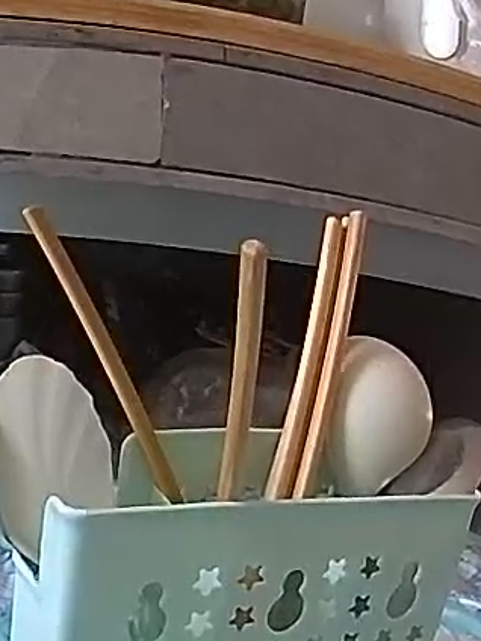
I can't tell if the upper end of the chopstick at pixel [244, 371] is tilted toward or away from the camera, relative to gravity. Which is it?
Toward.
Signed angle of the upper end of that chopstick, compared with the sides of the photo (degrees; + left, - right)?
-6
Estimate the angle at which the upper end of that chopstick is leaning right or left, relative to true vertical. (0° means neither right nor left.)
Left by 3 degrees.
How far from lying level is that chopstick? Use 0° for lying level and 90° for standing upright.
69 degrees.
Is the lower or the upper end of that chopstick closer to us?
Upper.
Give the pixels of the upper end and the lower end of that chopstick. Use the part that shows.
[255, 239] and [226, 502]
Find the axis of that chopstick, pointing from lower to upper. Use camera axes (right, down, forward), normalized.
(0.10, -0.78, -0.61)
